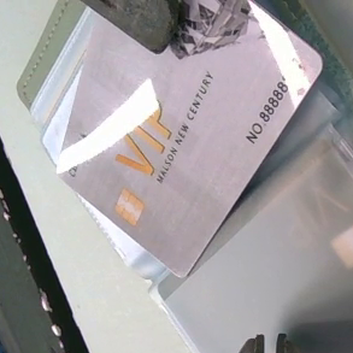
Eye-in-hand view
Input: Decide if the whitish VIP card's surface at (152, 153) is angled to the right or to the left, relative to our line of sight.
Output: To the left
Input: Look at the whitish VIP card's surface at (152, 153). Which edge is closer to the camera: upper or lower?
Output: The upper edge
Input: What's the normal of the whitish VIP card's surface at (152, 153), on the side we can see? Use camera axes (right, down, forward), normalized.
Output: (-0.55, 0.34, -0.77)
